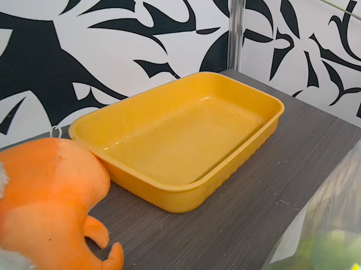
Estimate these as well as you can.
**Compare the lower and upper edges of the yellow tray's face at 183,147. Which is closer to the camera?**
lower

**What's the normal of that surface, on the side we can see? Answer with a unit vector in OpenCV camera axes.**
x=-0.03, y=-0.80, z=-0.59

